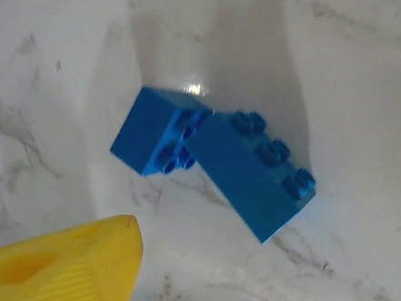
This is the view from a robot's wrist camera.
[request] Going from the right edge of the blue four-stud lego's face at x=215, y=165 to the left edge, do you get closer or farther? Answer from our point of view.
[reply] Farther.
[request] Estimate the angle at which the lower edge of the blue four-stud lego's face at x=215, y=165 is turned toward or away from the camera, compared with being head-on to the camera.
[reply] 6 degrees away.
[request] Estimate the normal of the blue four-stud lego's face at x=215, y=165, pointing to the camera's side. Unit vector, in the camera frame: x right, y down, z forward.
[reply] (-0.48, 0.05, -0.88)
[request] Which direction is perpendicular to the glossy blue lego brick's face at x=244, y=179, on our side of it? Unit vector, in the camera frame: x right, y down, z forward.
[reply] (-0.48, 0.06, -0.87)
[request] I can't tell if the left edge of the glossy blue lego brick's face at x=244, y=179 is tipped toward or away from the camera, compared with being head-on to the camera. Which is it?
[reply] Away.
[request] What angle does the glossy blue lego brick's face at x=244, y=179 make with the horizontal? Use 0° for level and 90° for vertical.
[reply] 1 degree.
